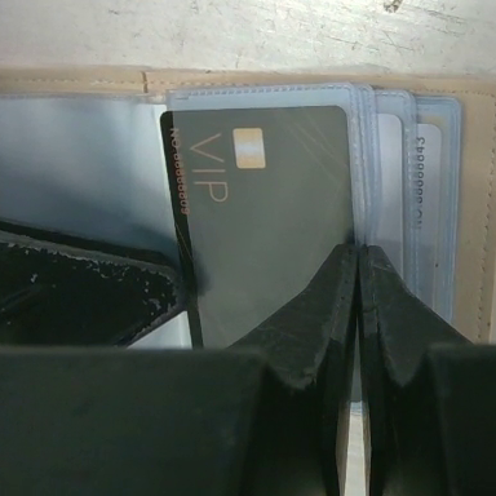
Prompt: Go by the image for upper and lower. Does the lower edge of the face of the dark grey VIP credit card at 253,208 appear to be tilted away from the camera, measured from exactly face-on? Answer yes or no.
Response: yes

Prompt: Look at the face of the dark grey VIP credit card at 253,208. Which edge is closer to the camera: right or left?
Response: the right edge

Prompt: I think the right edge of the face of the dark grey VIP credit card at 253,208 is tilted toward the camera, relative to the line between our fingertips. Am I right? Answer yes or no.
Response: yes

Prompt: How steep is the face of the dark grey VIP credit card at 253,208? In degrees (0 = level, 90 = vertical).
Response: 2°

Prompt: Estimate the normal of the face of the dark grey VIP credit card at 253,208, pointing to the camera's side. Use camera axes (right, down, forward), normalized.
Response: (-0.36, 0.36, -0.86)

